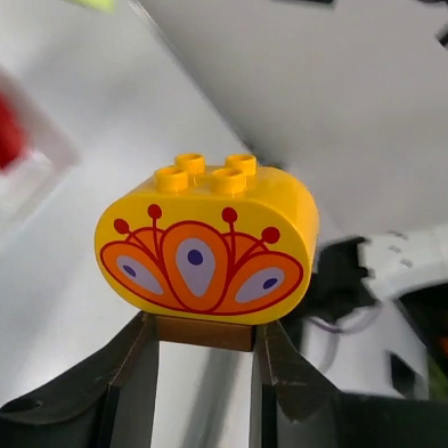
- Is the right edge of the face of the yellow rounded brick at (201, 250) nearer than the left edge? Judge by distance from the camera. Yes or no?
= Yes.
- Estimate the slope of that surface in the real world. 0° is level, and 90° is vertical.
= 82 deg.
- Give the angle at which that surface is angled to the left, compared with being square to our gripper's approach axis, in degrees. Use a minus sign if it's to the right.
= 13
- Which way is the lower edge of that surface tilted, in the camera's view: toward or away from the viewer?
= Away.
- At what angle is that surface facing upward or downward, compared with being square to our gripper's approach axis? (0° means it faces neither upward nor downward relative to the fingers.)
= Up by 14 deg.
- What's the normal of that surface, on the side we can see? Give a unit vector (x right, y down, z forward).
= [-0.20, 0.49, -0.85]
